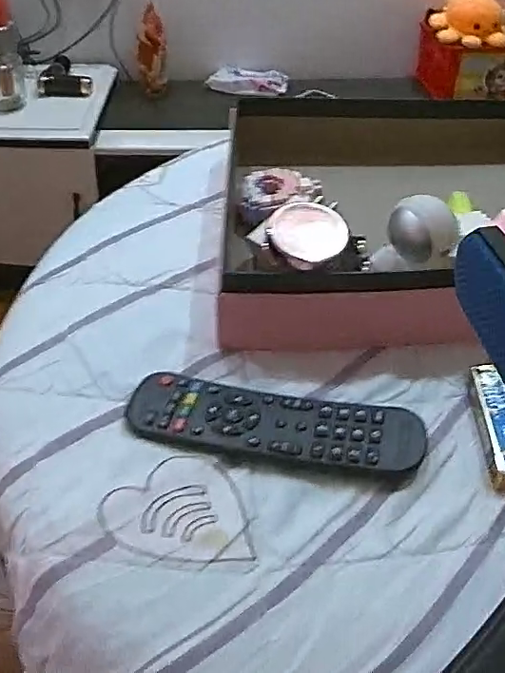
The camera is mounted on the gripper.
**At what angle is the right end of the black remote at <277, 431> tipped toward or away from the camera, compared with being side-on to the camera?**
Toward by 5 deg

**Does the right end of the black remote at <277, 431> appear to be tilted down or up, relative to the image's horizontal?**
Down

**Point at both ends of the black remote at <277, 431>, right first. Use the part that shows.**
<428, 448> and <128, 397>

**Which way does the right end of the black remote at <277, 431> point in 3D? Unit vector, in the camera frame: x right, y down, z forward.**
(0.97, 0.18, -0.15)

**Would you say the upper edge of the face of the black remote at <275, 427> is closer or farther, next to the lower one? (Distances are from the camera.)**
Farther

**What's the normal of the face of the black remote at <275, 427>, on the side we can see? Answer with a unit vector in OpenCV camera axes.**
(0.02, -0.68, -0.73)

